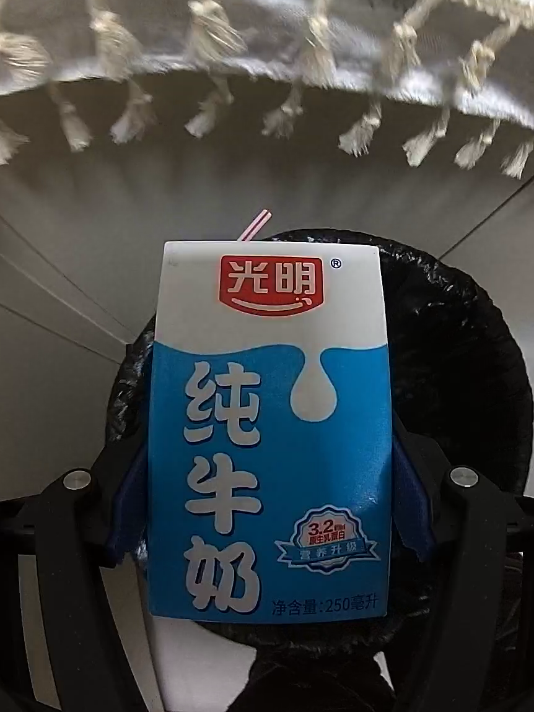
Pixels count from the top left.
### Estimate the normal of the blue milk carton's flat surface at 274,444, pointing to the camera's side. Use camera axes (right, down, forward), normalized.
x=0.00, y=-0.23, z=-0.97

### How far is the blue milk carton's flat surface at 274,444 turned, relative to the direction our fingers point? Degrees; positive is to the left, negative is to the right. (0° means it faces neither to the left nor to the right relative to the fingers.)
1

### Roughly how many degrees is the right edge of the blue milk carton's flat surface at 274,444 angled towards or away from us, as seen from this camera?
Away from us by 1°

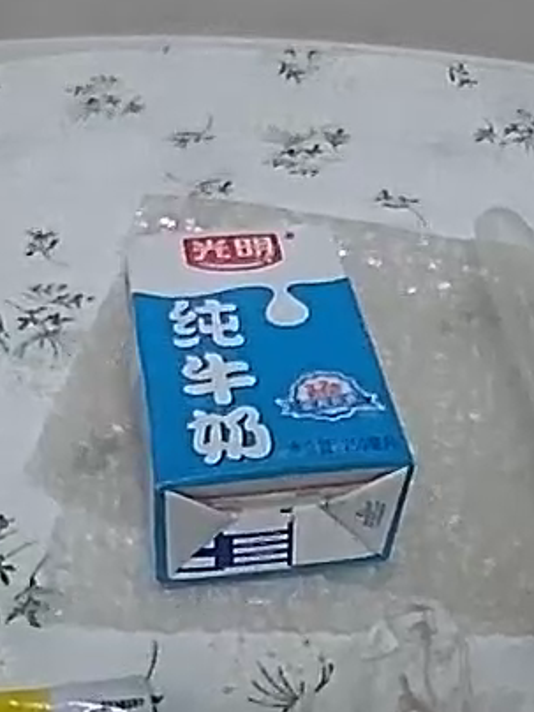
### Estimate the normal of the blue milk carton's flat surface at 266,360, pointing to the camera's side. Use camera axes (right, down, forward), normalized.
x=0.02, y=-0.76, z=-0.65

